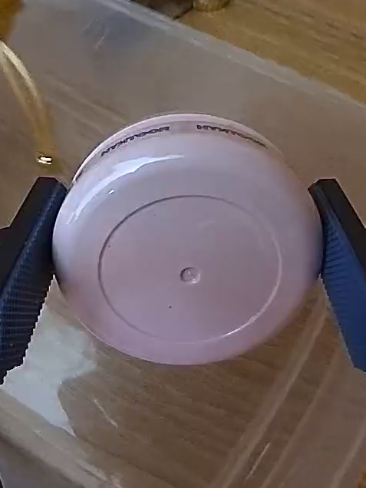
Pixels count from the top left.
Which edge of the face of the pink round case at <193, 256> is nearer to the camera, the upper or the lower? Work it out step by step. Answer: Normal (right, down, forward): [0.07, 0.47, -0.88]
Result: the upper edge
